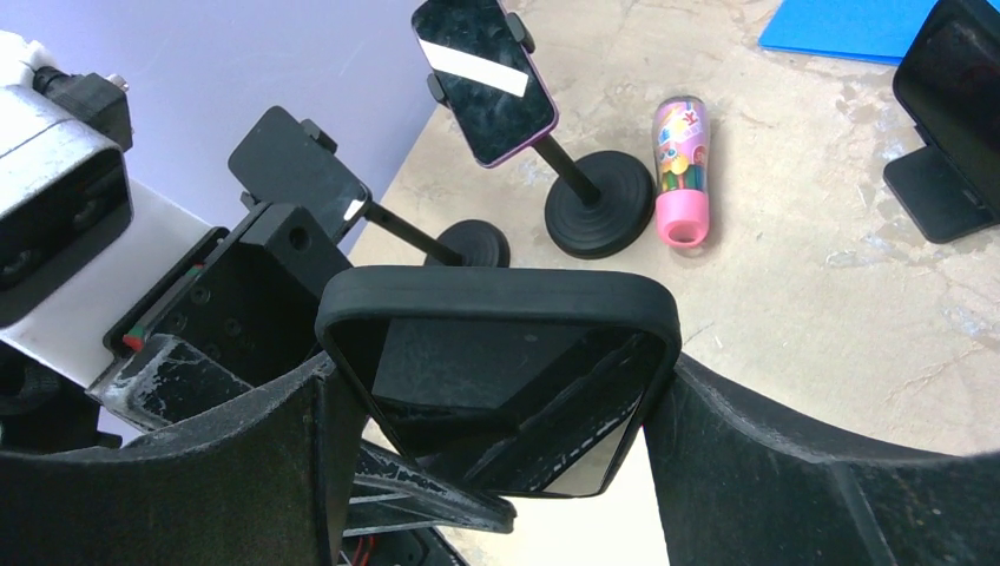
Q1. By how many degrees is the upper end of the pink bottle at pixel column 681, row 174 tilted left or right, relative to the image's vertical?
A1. Left by 2°

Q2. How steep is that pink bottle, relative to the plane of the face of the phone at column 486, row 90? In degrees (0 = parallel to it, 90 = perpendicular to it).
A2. 19°

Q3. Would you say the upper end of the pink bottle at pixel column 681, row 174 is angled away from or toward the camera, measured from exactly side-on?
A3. Away

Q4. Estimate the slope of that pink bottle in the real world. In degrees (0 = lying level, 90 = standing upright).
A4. 3°

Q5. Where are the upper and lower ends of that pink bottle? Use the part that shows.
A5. column 679, row 96 and column 683, row 248

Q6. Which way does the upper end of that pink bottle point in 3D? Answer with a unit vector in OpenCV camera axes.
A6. (0.08, -0.95, 0.29)

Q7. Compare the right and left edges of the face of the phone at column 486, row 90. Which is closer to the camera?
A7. Right

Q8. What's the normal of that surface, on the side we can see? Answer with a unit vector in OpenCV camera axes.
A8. (-0.39, 0.02, -0.92)

